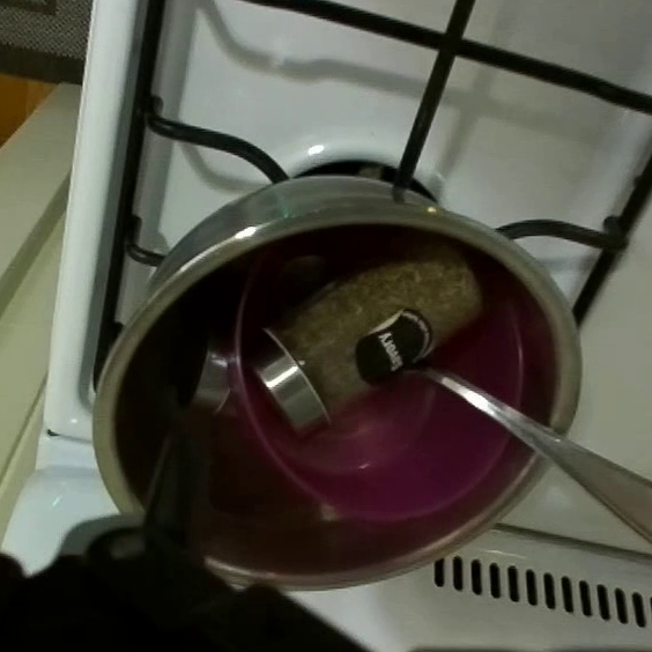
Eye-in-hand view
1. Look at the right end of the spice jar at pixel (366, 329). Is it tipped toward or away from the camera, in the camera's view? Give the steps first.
Ends: right (467, 259); left (269, 396)
Axis, left to right (right, down, forward): [0.81, -0.56, 0.16]
Result: away from the camera
